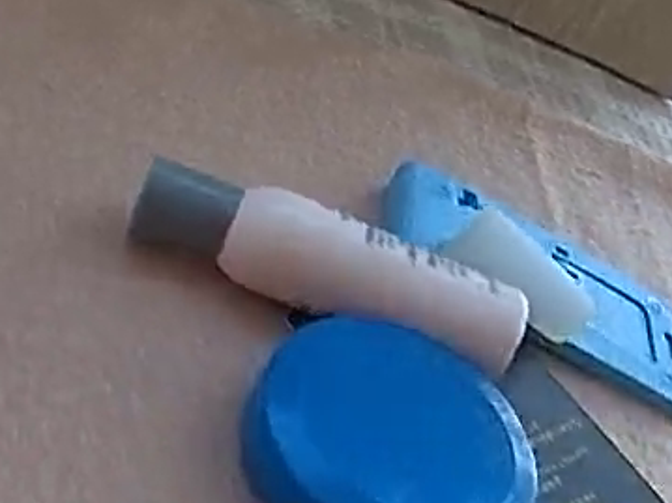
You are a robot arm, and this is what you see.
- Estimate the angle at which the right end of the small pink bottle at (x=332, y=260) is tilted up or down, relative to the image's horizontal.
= 19 degrees down
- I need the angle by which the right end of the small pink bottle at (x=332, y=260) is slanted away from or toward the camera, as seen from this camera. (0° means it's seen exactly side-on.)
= 4 degrees away from the camera
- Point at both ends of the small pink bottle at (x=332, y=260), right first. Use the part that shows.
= (x=524, y=334) and (x=136, y=197)
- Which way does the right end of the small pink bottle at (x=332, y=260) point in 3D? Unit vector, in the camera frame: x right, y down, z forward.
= [0.94, 0.34, 0.06]
